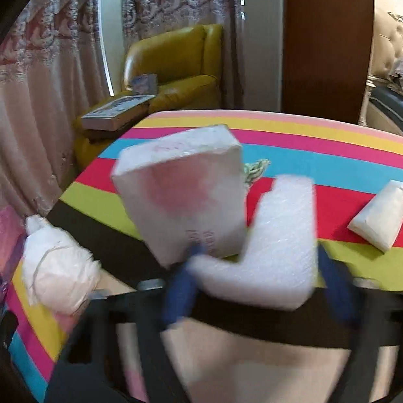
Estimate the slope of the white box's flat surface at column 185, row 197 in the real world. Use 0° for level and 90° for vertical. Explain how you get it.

Normal (right, down, forward): x=0.09, y=0.63, z=-0.77
Up: x=-0.23, y=-0.68, z=-0.69
Result: 85 degrees

